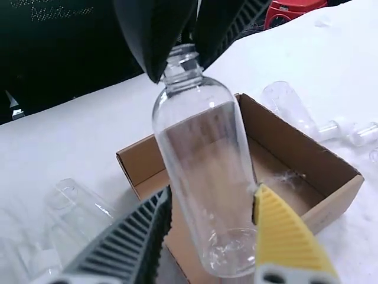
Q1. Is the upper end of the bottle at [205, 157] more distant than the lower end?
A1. no

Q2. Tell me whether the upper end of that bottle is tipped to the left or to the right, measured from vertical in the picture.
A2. left

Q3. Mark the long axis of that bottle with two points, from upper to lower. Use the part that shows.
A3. [174, 47] and [239, 276]

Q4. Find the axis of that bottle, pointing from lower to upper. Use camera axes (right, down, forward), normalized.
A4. [-0.27, -0.92, -0.28]

